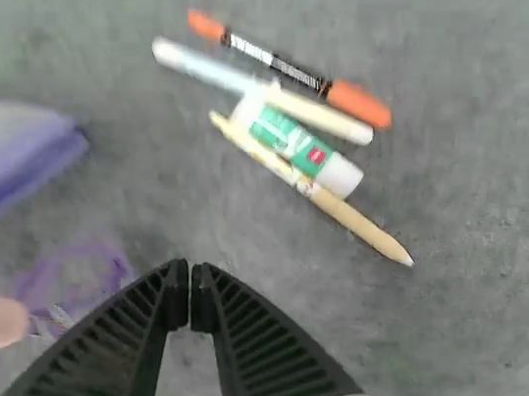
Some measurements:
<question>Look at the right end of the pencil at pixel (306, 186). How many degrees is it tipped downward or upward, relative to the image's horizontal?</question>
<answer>Downward by 36°.</answer>
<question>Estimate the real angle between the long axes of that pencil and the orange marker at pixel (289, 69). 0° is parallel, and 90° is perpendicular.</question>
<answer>8°.</answer>
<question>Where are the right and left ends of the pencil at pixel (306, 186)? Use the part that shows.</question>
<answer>(413, 264) and (208, 114)</answer>
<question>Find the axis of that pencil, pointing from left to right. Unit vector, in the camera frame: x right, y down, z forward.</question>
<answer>(0.80, 0.60, -0.03)</answer>
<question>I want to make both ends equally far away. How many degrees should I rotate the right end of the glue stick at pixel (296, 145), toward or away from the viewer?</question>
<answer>Turn it away from the viewer by 3°.</answer>
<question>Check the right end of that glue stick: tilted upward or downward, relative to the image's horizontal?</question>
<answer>Downward.</answer>
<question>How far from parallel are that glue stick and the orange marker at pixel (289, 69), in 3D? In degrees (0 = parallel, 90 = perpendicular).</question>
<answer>7°.</answer>
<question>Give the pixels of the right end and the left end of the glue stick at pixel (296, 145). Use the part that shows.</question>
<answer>(356, 187) and (237, 105)</answer>
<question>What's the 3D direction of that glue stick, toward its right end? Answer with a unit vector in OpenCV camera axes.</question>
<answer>(0.81, 0.58, -0.04)</answer>
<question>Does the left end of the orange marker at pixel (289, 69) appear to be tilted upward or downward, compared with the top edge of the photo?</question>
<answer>Upward.</answer>
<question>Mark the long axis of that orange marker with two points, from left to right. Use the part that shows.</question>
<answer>(186, 17) and (393, 120)</answer>
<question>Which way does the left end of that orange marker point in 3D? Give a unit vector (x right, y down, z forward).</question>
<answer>(-0.88, -0.48, 0.05)</answer>
